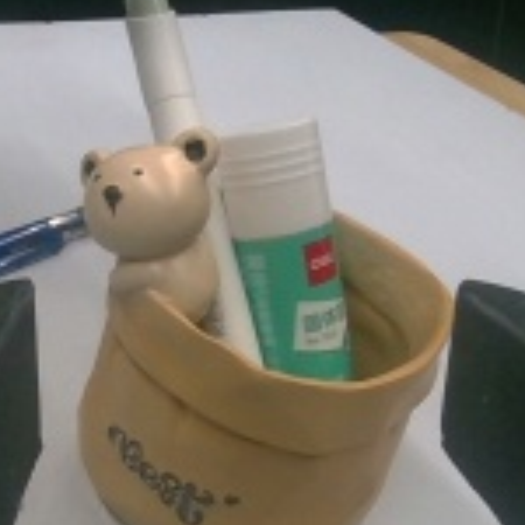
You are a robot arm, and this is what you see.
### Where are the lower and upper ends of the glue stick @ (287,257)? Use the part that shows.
(314,385) and (259,130)

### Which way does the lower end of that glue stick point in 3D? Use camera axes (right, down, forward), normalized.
(0.21, 0.95, 0.22)

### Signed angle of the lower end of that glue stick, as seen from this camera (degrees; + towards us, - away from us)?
-13

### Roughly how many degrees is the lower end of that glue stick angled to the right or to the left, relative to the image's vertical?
12 deg to the right

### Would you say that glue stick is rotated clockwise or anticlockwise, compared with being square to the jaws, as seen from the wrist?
anticlockwise

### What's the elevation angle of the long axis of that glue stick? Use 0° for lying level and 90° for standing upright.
59 deg

